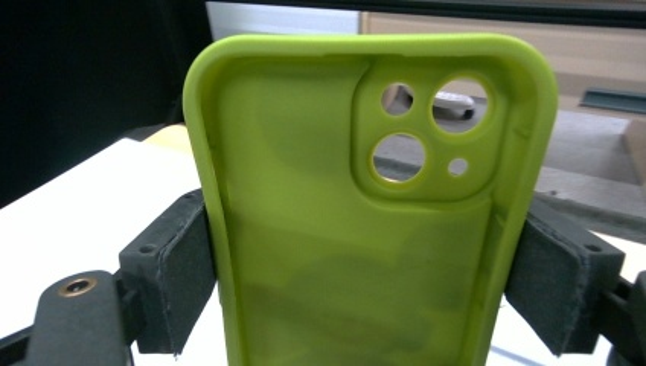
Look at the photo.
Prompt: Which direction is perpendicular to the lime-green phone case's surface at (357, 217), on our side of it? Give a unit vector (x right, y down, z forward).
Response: (-0.05, 0.35, -0.93)

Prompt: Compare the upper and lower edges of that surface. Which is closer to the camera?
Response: upper

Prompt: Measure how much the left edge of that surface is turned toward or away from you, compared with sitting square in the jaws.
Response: 4° away

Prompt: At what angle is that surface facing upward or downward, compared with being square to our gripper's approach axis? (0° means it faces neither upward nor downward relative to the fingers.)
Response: 3° down

